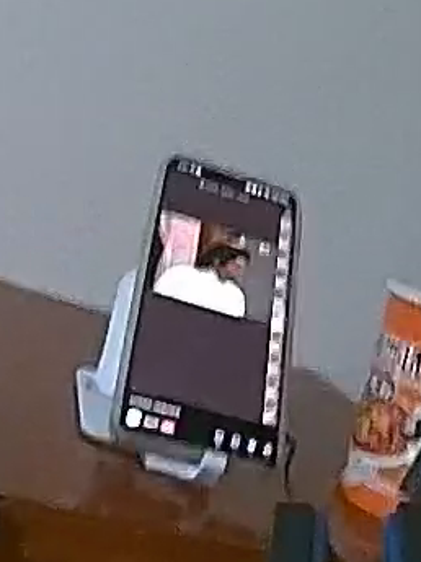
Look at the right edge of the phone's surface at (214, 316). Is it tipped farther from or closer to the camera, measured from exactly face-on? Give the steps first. Normal (right, down, forward): x=0.31, y=-0.53, z=-0.79
Result: farther from the camera
